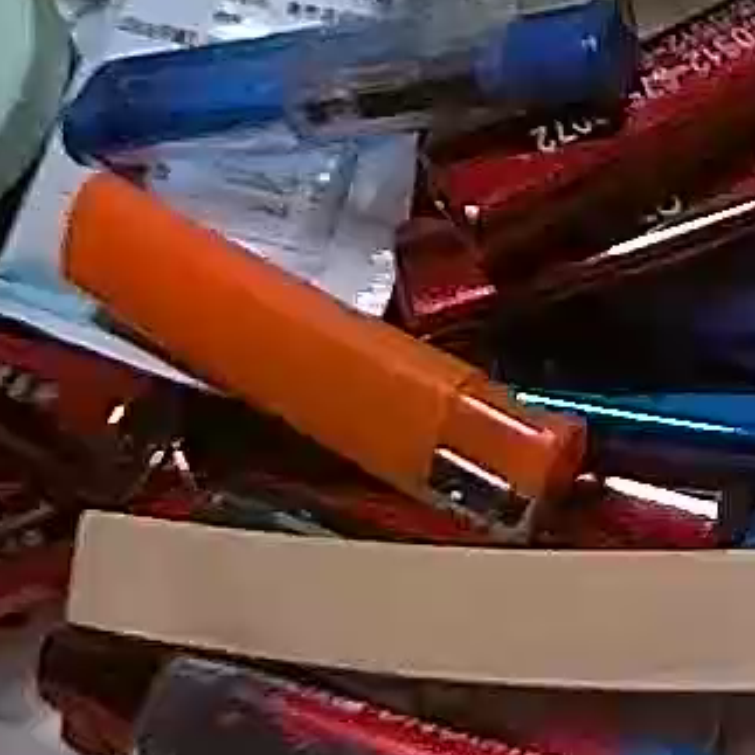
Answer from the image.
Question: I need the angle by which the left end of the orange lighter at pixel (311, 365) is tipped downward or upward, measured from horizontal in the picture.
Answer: Up by 29°

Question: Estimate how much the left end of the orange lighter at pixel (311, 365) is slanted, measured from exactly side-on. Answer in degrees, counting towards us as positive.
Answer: -29

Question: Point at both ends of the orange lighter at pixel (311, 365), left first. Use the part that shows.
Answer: (61, 216) and (570, 497)

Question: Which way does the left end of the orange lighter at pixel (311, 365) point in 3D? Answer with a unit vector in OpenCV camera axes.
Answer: x=-0.79, y=-0.43, z=0.43

